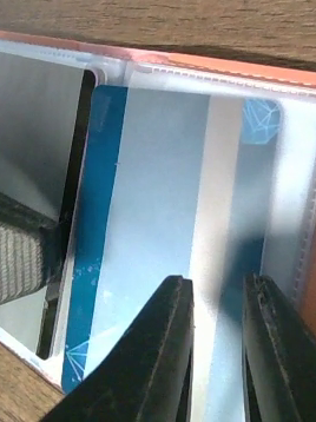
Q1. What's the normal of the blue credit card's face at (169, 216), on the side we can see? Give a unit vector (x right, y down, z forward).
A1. [-0.62, 0.13, -0.77]

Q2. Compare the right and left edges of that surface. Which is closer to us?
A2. Right

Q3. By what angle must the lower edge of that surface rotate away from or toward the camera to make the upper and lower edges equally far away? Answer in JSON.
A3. {"turn": "toward", "degrees": 10}

